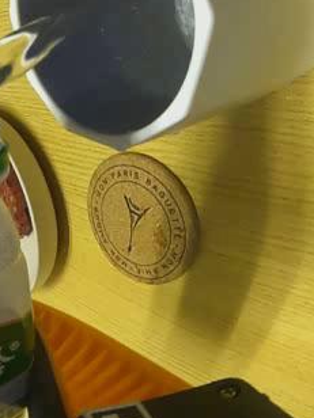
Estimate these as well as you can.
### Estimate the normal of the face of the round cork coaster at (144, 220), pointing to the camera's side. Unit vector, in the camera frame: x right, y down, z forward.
x=-0.68, y=0.29, z=-0.68

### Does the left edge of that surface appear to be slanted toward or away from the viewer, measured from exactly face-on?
Away from the viewer.

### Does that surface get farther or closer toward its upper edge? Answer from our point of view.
Closer.

